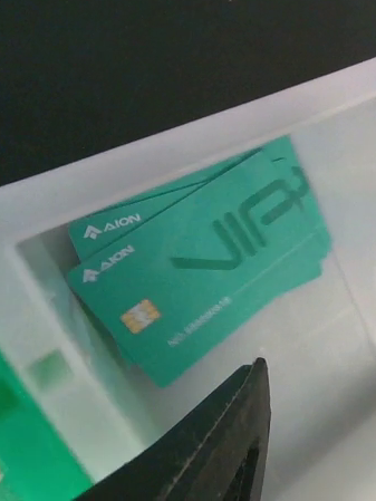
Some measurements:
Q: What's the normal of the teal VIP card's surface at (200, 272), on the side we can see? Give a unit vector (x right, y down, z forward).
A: x=0.23, y=0.09, z=-0.97
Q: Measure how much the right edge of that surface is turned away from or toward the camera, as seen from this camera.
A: away by 15 degrees
